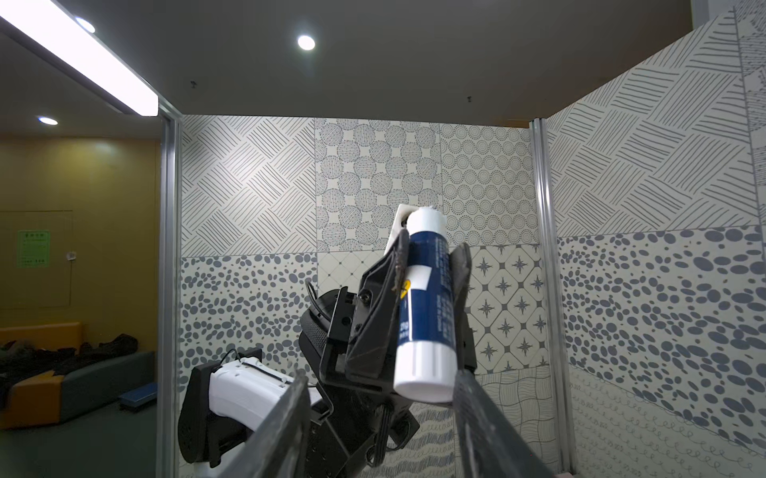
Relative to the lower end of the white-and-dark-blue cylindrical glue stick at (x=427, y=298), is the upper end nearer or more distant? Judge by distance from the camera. More distant.
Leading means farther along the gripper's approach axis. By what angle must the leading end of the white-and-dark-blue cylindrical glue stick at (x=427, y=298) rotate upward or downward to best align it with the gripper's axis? Turn it downward by 23°.
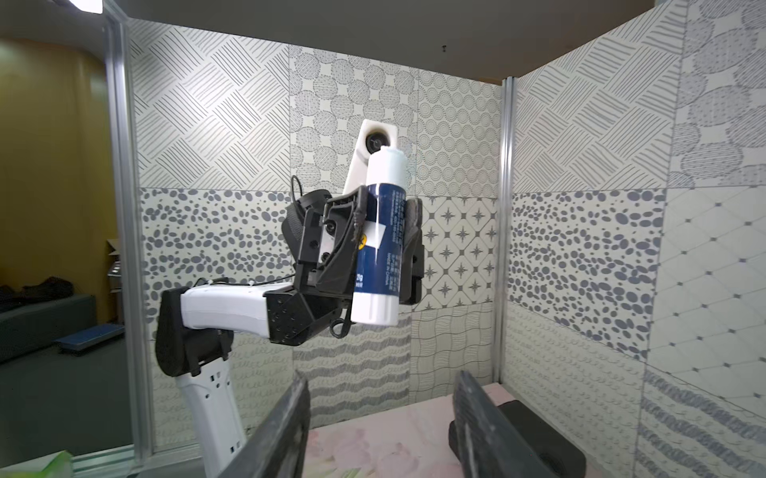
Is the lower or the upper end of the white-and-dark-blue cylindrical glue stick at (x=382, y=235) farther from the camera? The upper end.
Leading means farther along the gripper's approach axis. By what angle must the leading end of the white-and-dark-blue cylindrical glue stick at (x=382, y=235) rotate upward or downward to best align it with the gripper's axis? Turn it downward by 48°.
